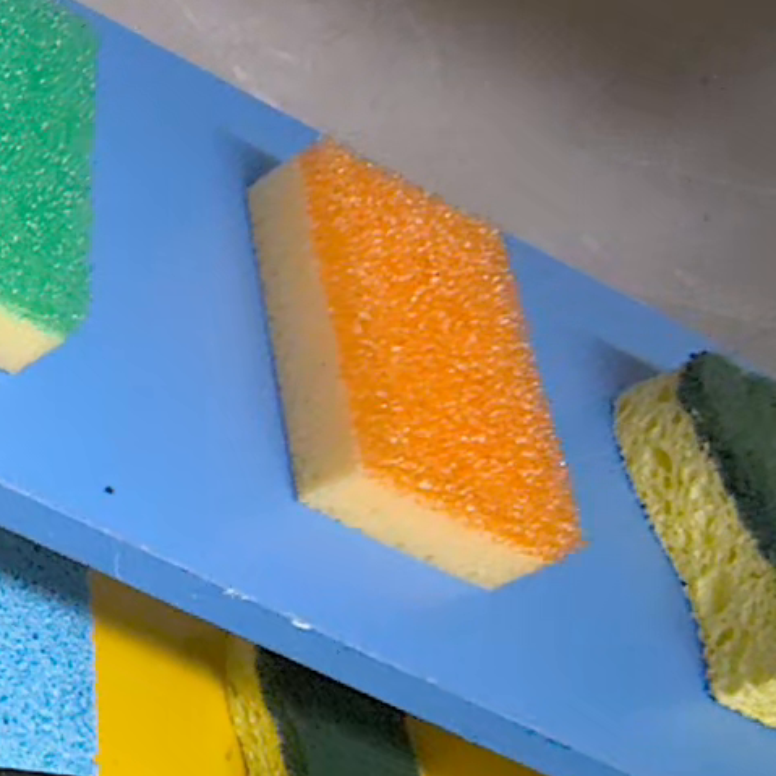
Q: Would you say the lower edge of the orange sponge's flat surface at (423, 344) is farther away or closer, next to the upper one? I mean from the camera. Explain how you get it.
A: Normal (right, down, forward): [0.79, -0.48, -0.38]
Result: closer
